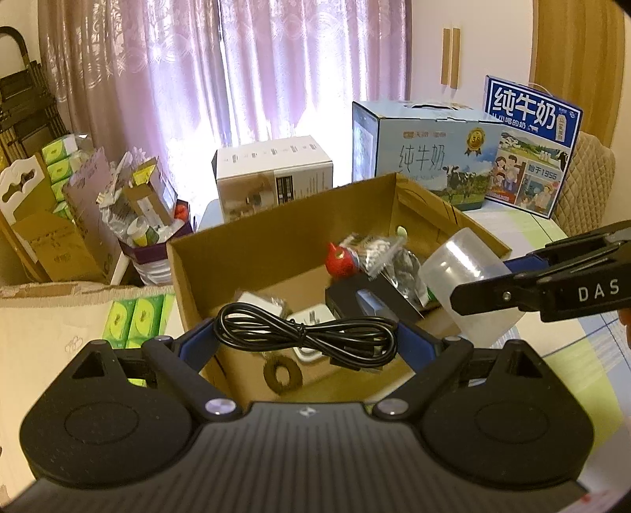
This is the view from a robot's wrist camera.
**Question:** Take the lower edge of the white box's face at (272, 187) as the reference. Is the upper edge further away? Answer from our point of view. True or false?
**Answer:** false

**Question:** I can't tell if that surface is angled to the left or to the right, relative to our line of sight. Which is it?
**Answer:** right

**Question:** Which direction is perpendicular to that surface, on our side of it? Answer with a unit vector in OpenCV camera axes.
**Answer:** [0.28, 0.63, -0.72]

